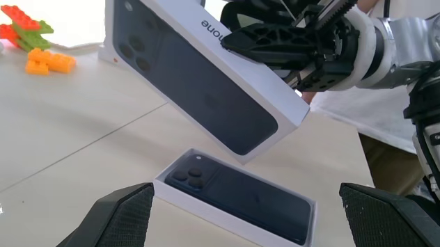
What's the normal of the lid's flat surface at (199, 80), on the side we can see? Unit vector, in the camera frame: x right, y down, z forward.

[-0.49, 0.58, -0.65]

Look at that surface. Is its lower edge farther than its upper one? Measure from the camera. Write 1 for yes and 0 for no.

1

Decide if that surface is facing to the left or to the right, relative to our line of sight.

Left.

